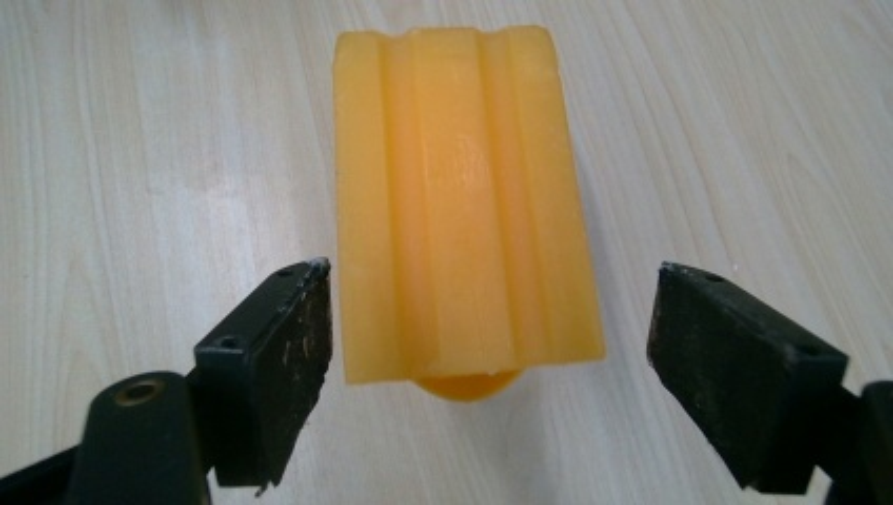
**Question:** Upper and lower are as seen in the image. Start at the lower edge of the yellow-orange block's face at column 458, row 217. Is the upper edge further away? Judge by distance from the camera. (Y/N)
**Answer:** Y

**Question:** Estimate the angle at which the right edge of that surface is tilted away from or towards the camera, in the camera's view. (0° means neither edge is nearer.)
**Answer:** 3 degrees away

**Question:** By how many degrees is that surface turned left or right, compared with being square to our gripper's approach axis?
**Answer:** 1 degree right

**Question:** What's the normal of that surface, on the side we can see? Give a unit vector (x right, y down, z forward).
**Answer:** (0.02, -0.21, -0.98)

